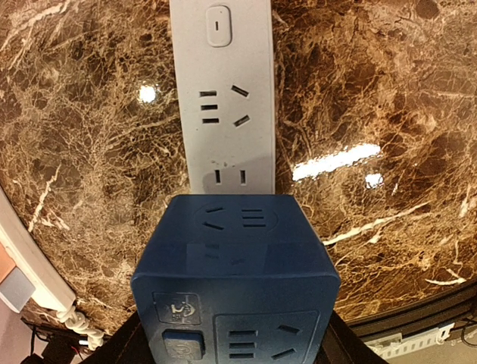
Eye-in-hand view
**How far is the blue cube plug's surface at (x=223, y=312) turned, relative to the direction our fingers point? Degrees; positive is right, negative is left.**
1

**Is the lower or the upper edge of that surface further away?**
The lower edge

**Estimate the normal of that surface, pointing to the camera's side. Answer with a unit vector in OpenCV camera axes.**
[0.02, 0.27, -0.96]

